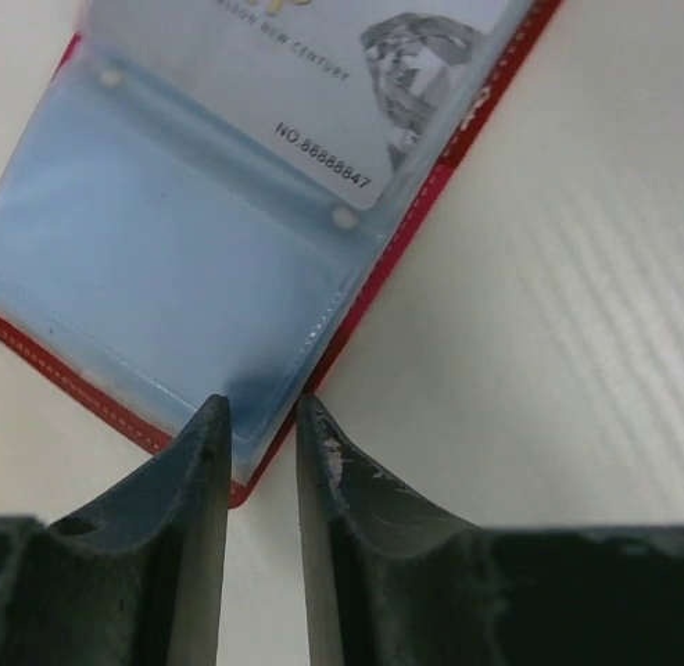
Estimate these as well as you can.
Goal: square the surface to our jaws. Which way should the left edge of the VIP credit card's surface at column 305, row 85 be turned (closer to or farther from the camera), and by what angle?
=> Turn it 19° closer to the camera.
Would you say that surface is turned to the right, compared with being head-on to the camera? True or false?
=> False.
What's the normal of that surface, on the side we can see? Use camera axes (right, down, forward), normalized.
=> (-0.21, 0.12, -0.97)
